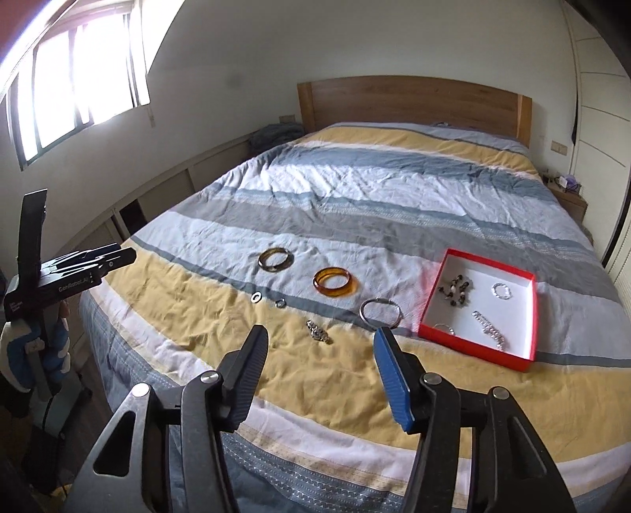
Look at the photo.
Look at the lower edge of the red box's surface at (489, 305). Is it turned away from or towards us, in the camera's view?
Towards us.

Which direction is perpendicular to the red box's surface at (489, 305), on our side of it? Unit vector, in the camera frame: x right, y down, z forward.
(-0.19, -0.76, -0.63)

